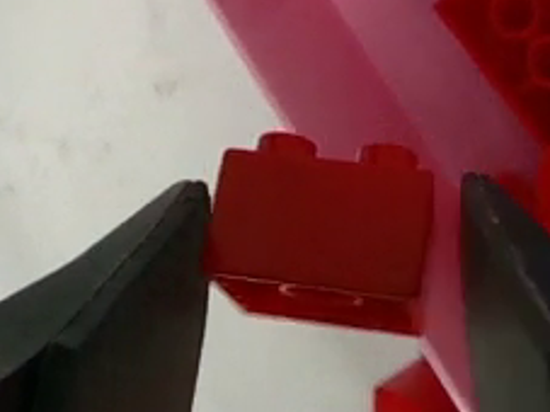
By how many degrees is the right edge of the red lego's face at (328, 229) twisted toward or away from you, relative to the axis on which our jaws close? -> Toward me by 2 degrees
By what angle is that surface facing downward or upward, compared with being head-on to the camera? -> Upward by 9 degrees
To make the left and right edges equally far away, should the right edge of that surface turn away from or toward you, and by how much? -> Turn it away from me by 4 degrees
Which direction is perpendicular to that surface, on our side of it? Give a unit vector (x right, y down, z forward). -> (-0.13, -0.18, -0.97)
